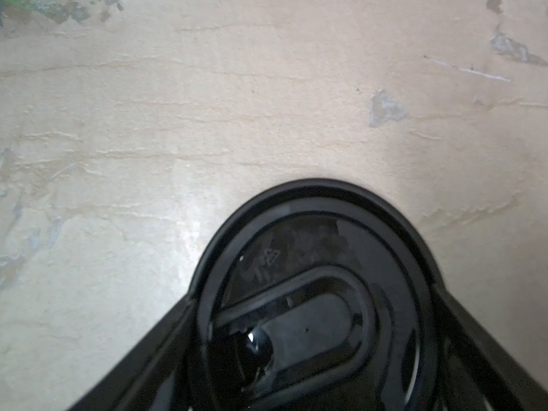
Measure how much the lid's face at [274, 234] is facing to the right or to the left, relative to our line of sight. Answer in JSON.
{"direction": "left", "degrees": 6}
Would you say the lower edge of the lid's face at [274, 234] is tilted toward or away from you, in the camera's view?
toward
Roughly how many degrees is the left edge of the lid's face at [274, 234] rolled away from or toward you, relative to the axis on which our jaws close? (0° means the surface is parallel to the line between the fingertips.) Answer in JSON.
{"direction": "toward", "degrees": 1}
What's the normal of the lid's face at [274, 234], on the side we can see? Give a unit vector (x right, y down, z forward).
(-0.10, -0.35, -0.93)
